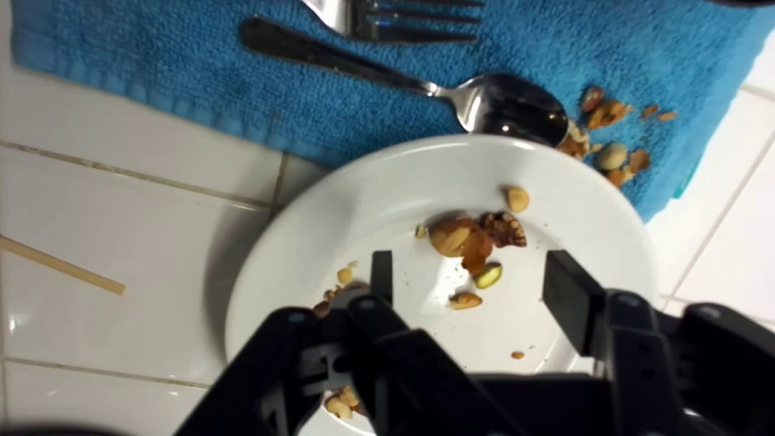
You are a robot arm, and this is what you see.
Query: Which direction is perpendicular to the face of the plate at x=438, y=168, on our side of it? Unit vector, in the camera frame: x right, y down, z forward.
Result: x=0.11, y=0.53, z=-0.84
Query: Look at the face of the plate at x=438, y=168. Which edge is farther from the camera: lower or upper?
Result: Lower
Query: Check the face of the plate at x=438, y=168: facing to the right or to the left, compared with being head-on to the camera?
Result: Right
